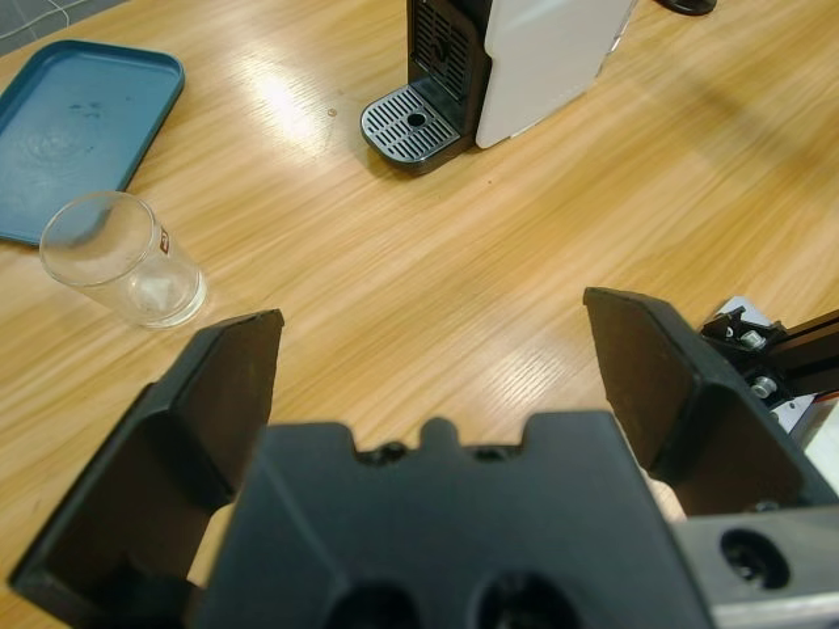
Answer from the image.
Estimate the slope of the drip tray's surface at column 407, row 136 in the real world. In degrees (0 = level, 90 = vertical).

0 deg

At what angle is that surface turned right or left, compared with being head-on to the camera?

right by 4 deg

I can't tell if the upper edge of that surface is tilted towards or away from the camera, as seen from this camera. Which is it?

away

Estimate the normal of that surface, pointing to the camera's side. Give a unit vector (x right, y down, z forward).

x=0.07, y=-0.37, z=-0.93

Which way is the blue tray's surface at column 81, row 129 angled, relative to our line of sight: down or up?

up

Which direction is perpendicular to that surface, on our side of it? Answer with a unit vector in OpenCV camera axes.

x=0.08, y=-0.37, z=-0.92

